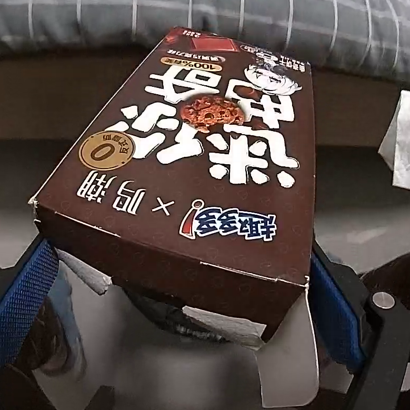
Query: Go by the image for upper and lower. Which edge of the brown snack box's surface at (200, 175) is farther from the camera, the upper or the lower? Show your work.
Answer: Normal (right, down, forward): [0.14, -0.59, -0.80]
Result: Upper.
